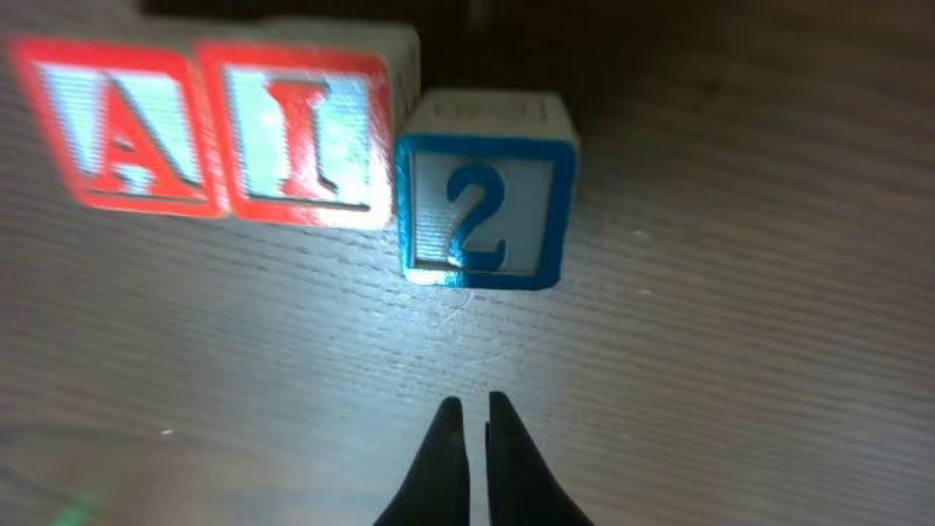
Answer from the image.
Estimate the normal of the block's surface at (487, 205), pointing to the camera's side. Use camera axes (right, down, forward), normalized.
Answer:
(-0.07, 0.53, -0.84)
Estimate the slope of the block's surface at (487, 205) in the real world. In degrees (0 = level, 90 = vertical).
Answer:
0 degrees
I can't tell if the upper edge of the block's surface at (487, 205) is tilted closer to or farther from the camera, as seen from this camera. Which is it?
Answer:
Closer
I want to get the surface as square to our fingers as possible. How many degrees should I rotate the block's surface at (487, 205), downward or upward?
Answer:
Turn it 8 degrees up
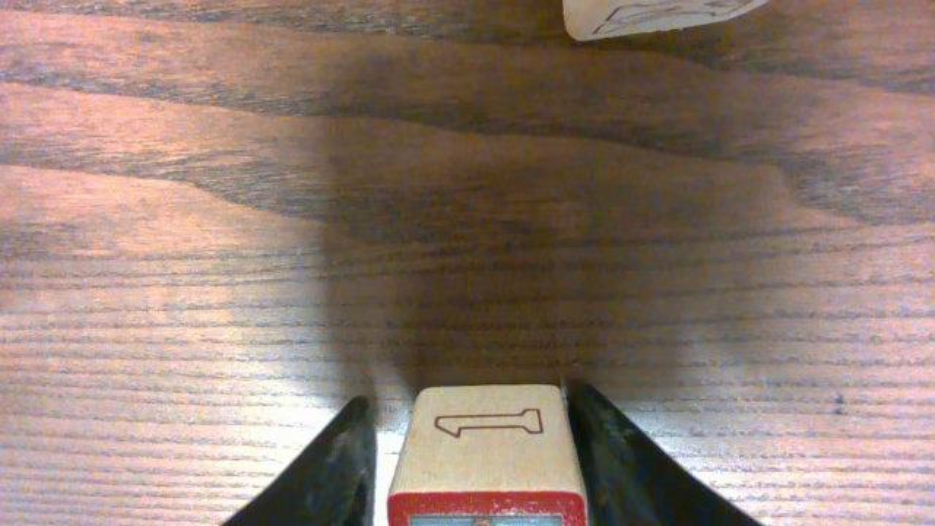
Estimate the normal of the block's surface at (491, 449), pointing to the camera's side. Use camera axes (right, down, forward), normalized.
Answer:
(-0.07, -0.93, -0.36)
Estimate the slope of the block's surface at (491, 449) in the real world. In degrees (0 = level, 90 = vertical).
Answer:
83 degrees
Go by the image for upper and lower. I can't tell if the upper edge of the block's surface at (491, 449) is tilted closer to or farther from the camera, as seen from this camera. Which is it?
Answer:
Farther
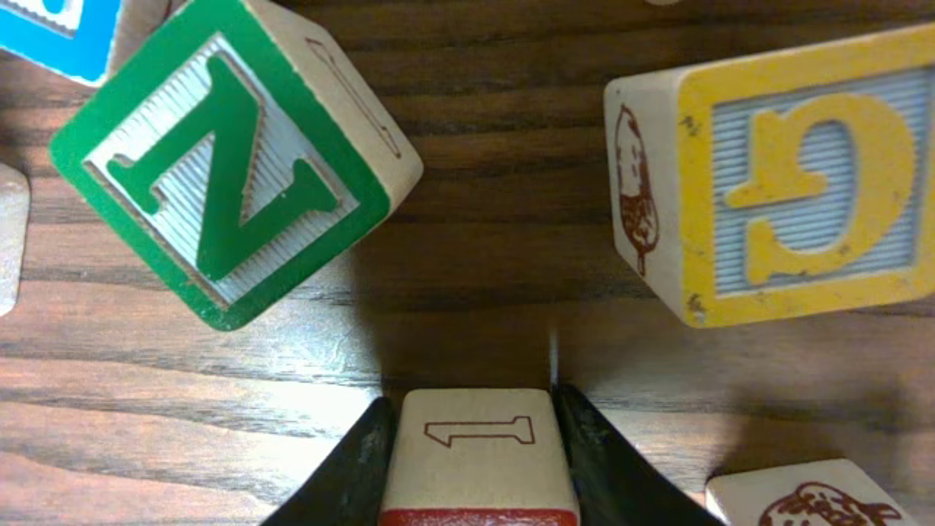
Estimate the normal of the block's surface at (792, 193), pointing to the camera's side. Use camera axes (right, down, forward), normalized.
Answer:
(-0.02, 0.30, -0.95)
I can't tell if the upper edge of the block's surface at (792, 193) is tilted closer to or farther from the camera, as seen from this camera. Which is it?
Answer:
Closer
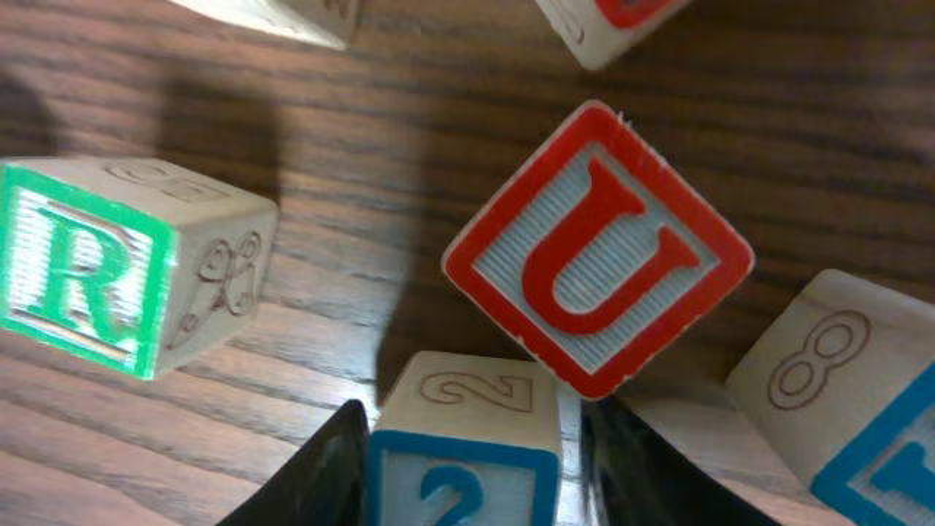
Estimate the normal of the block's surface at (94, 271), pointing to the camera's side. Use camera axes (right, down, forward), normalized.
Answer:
(-0.09, 0.21, -0.97)
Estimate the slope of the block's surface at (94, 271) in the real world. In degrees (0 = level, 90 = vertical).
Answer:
2 degrees
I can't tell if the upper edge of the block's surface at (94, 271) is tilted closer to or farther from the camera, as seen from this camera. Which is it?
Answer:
Closer
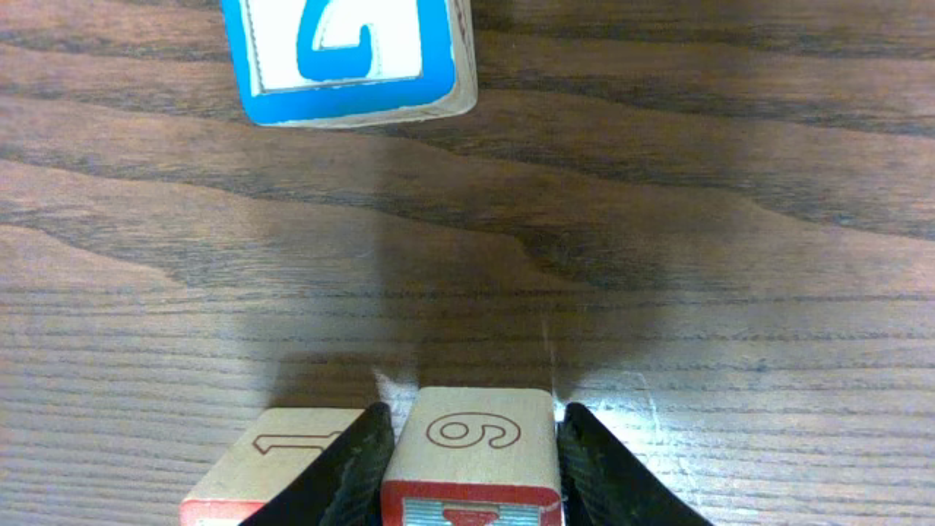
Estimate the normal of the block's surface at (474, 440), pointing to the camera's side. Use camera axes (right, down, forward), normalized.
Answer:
(-0.05, -0.97, -0.25)
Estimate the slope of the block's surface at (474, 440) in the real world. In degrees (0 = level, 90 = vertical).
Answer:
90 degrees
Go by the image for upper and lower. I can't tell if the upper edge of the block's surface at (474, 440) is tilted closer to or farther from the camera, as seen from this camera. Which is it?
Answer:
Farther
